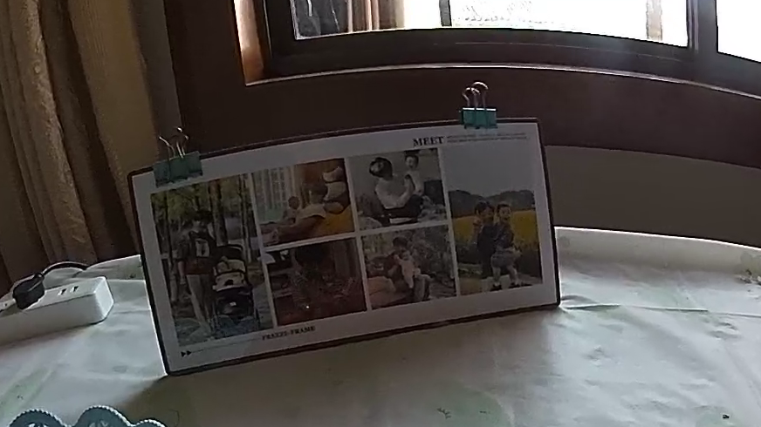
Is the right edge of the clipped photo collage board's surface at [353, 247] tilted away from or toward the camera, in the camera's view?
away
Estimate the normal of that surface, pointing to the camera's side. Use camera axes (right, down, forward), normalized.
(0.19, -0.04, -0.98)
